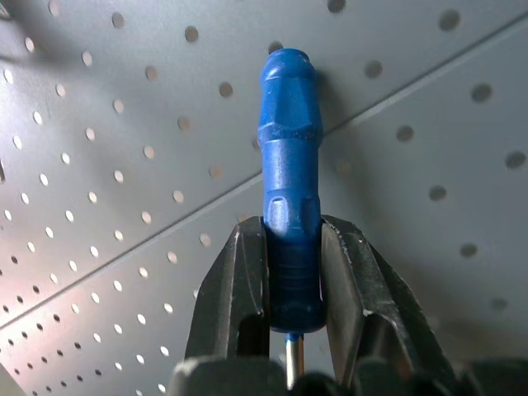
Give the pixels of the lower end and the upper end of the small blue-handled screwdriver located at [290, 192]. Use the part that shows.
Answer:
[294, 334] and [286, 48]
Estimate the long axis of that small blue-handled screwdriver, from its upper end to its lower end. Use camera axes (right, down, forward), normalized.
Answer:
x=0.02, y=0.99, z=-0.17
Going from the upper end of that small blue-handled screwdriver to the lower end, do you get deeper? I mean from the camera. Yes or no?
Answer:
No.
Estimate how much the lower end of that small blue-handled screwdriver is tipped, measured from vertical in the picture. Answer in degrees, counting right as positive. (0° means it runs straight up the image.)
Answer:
2
